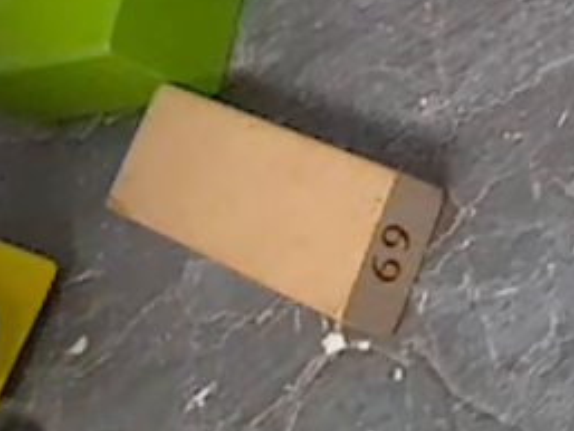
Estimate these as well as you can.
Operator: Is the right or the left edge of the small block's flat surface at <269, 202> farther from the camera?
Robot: Left.
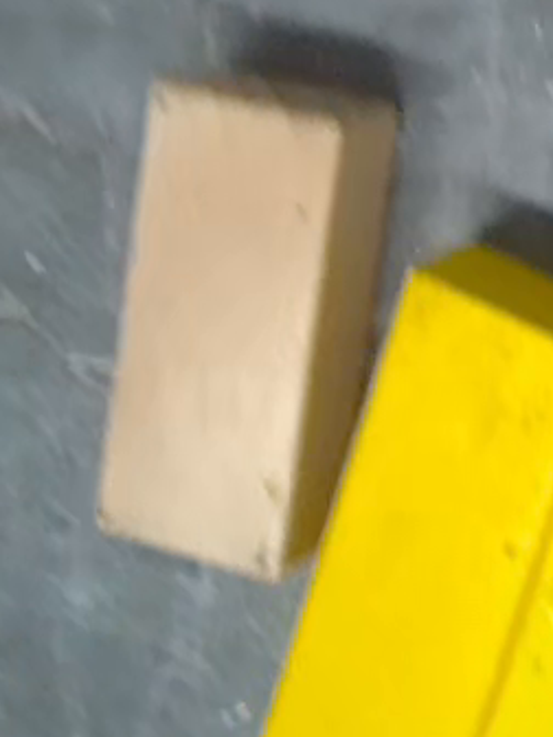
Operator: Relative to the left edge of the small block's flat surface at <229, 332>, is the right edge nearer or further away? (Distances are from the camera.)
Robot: Nearer.
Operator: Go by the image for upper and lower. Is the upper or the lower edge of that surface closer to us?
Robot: Upper.
